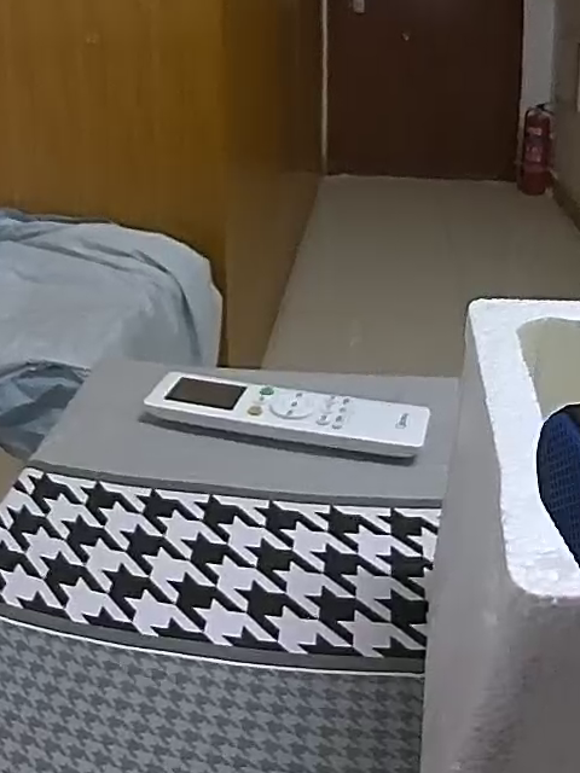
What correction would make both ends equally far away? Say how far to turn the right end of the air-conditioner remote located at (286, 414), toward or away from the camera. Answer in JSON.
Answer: {"turn": "away", "degrees": 12}
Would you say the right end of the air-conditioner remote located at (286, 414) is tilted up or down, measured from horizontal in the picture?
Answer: down
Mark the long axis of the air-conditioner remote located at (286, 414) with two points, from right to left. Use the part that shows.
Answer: (427, 436) and (146, 387)
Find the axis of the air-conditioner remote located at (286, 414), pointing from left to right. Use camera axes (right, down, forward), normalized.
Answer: [0.97, 0.17, -0.20]
